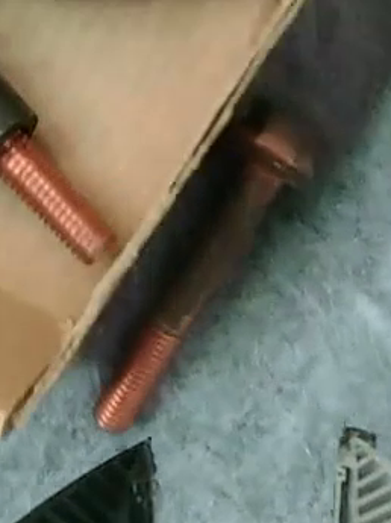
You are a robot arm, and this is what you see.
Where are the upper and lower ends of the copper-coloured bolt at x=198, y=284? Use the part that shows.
x=300, y=129 and x=103, y=429

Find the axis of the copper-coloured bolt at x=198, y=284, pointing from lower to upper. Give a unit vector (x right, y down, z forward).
x=0.53, y=-0.82, z=-0.22

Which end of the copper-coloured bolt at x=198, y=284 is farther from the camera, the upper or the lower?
Lower

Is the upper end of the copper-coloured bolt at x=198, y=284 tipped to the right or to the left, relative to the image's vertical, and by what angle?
Right by 33°

